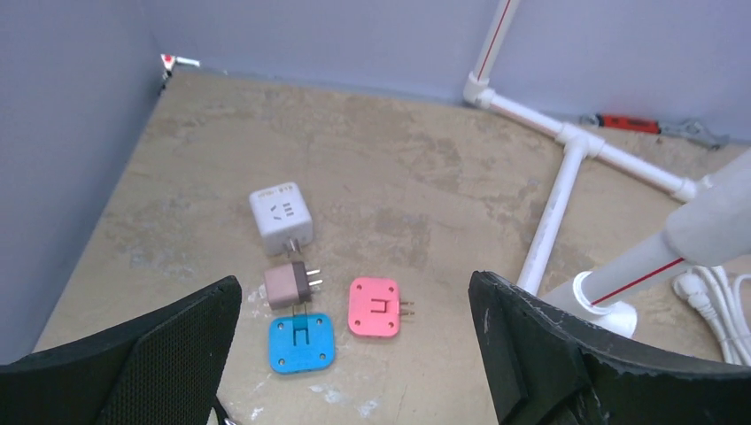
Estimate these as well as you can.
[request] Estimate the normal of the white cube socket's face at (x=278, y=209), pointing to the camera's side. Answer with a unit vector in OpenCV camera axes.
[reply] (0.13, -0.49, -0.86)
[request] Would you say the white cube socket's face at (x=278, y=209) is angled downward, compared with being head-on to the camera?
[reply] No
